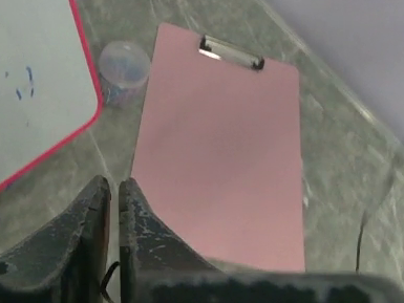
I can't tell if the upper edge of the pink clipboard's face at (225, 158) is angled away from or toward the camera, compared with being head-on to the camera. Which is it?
Away from the camera
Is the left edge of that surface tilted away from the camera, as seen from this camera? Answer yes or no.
No
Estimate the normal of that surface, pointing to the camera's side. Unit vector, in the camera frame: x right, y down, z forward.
(0.41, -0.42, -0.81)
